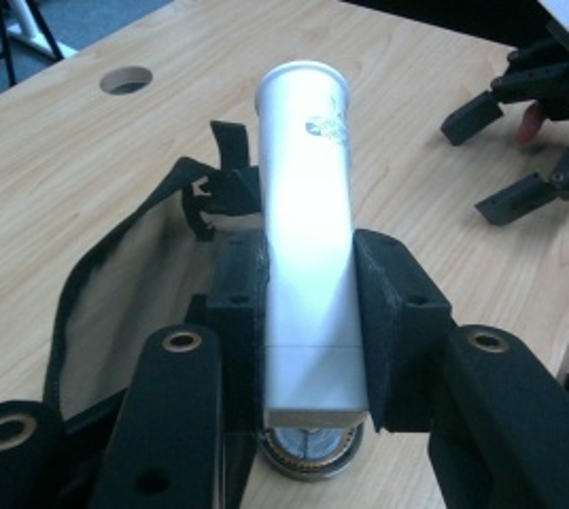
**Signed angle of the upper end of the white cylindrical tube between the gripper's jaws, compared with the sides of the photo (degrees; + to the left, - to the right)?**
2

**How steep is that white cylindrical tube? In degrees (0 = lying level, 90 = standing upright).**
11 deg

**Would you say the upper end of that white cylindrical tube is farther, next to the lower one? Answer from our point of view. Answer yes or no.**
yes

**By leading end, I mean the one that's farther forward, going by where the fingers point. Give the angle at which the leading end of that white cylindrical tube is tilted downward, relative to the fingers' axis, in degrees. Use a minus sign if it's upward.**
-44

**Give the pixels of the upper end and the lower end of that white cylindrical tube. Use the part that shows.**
(302, 61) and (312, 427)

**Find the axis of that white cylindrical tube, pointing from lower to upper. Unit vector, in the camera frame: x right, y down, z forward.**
x=0.00, y=-0.89, z=0.46

